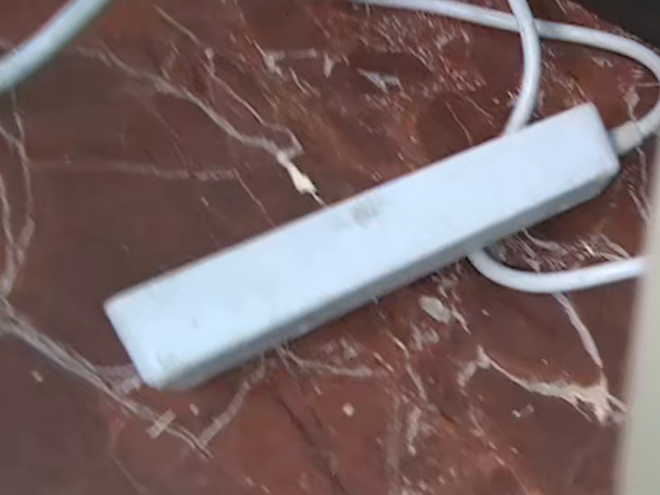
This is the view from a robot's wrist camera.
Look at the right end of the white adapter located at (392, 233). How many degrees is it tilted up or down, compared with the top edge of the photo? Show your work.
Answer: Ends: right (607, 131); left (130, 357)
Result: up by 25°
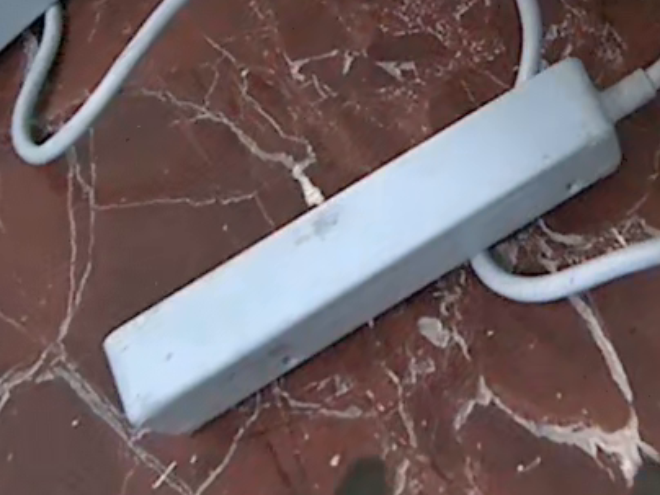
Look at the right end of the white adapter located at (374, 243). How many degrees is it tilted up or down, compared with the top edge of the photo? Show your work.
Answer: Ends: right (599, 98); left (121, 406)
Result: up by 33°
